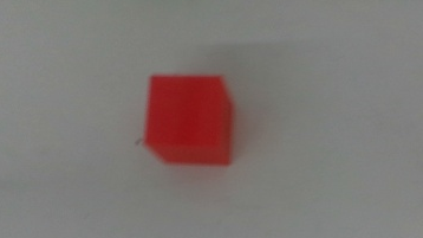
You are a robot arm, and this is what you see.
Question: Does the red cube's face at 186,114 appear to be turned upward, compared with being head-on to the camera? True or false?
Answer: true

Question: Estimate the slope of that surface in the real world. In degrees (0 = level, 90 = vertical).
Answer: 8°

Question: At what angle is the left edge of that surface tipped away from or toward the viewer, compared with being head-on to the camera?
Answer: away by 7°

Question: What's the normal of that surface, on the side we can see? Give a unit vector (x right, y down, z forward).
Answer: (-0.08, -0.21, -0.97)

